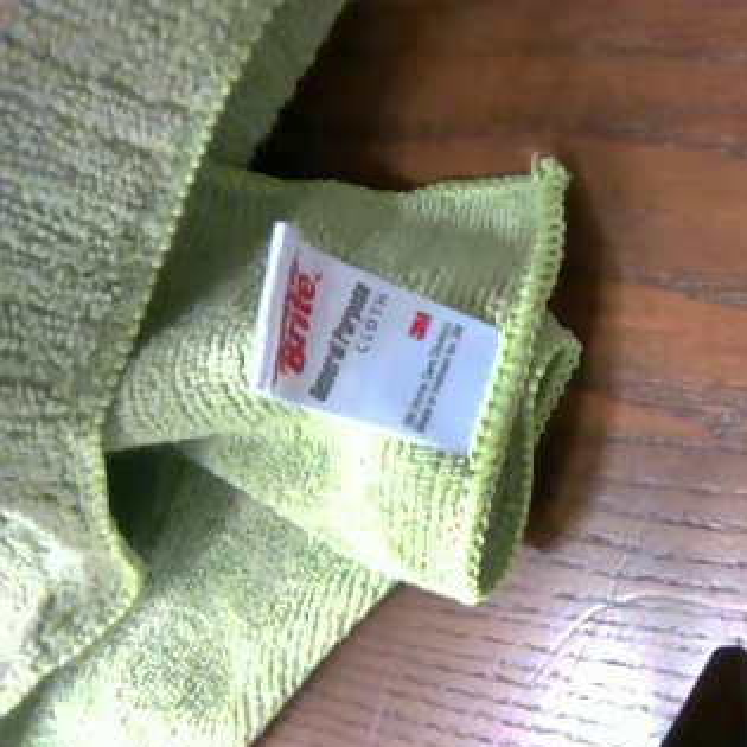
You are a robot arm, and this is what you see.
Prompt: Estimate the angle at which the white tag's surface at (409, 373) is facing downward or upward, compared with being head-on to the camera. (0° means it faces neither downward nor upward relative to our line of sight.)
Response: 0°

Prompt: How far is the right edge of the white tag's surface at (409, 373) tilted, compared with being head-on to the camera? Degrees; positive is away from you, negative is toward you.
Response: 13

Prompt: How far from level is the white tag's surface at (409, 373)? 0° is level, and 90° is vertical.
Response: 54°

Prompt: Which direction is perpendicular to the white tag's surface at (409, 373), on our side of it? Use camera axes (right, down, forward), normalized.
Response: x=0.19, y=0.00, z=-0.98

